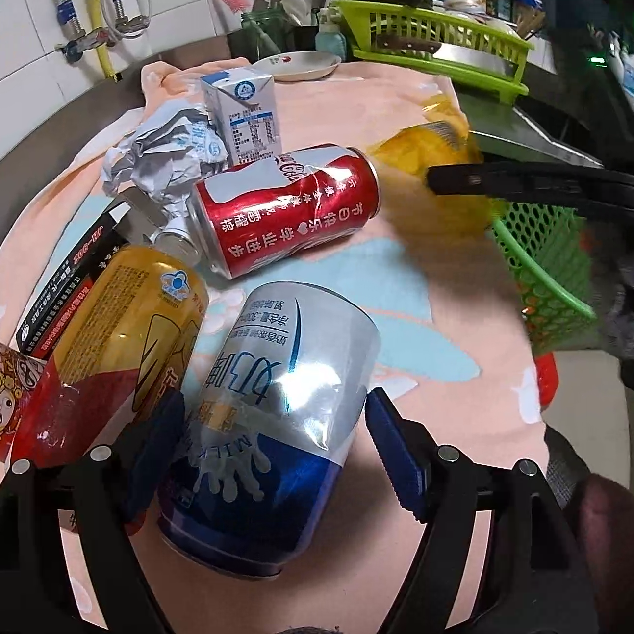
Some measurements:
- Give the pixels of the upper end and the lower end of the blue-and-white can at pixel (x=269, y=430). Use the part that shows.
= (x=319, y=286) and (x=215, y=568)
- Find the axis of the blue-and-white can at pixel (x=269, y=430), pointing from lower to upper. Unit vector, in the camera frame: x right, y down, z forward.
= [0.27, -0.85, 0.46]
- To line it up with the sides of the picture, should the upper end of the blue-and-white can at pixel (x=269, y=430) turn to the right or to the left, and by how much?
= Turn it left by 20°.
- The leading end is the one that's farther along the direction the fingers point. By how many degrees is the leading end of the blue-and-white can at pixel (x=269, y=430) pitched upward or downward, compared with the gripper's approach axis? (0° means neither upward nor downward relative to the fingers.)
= Up by 48°.
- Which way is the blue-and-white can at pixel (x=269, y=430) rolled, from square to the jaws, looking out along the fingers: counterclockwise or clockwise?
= CW.
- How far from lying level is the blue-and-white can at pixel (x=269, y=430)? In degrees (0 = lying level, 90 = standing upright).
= 2°.
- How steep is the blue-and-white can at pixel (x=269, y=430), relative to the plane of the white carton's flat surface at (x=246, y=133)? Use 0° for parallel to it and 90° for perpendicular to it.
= 45°.
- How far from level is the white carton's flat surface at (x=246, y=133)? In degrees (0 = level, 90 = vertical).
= 87°.
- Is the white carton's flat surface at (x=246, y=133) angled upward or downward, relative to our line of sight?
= Down.
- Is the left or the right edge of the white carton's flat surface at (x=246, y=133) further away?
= Right.
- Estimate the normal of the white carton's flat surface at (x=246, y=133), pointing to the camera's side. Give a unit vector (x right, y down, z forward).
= [0.49, 0.73, -0.48]
